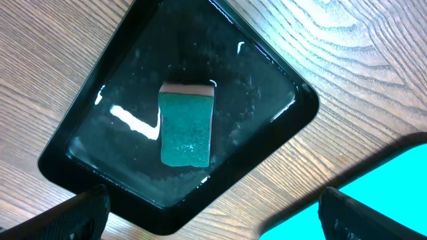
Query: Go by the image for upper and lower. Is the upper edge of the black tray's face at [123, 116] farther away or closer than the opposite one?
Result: Closer.
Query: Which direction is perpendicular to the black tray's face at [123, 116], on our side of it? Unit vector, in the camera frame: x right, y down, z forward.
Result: [-0.01, 0.46, -0.89]
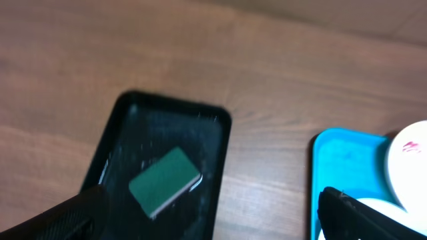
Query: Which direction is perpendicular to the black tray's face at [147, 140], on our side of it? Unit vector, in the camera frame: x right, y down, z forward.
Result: [0.08, -0.38, -0.92]
